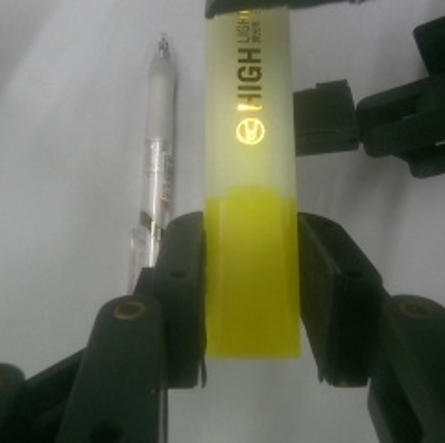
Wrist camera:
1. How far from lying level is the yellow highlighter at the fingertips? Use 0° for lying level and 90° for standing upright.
2 deg
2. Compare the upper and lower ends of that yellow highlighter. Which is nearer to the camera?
lower
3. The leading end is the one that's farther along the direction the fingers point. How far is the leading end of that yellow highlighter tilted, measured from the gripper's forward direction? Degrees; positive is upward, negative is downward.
60
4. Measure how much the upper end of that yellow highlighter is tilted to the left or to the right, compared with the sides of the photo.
1 deg left
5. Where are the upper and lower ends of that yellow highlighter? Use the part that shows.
[248, 8] and [253, 357]
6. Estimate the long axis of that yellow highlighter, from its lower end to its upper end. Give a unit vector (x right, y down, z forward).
(0.00, -0.98, 0.21)
